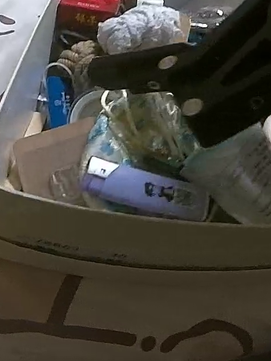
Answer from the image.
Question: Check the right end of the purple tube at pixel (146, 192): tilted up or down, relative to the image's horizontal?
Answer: down

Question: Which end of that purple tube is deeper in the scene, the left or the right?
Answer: right

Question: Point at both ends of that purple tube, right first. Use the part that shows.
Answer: (208, 209) and (84, 173)

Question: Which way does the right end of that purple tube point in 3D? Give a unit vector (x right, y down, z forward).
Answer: [0.93, 0.30, 0.21]

